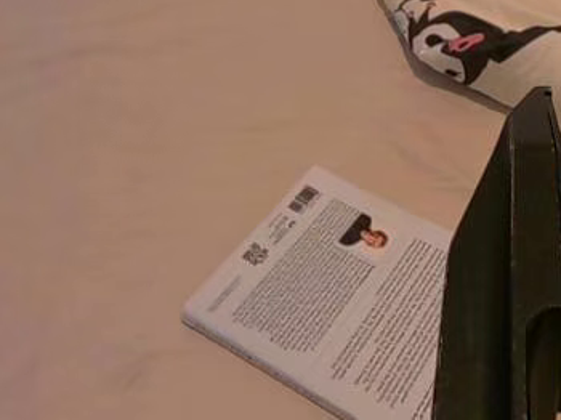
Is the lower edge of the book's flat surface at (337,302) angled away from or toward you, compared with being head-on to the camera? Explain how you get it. Normal (right, down, forward): [-0.16, -0.60, -0.78]
Result: Toward me.
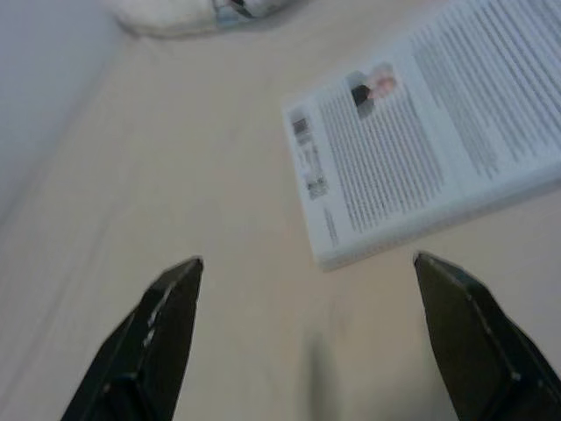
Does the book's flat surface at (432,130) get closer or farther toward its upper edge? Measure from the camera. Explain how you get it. Normal (right, down, forward): [-0.61, -0.29, -0.74]
Result: Farther.
